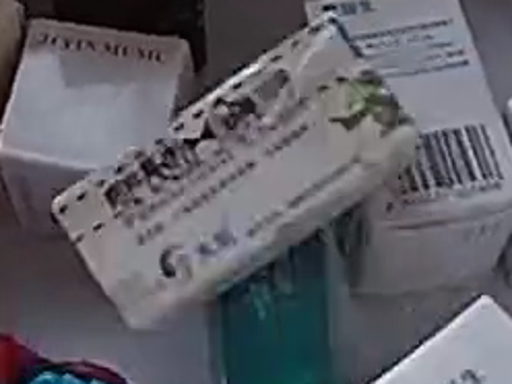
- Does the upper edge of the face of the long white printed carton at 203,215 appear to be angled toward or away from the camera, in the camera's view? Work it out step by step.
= Normal (right, down, forward): x=-0.07, y=0.25, z=-0.96
Result: toward
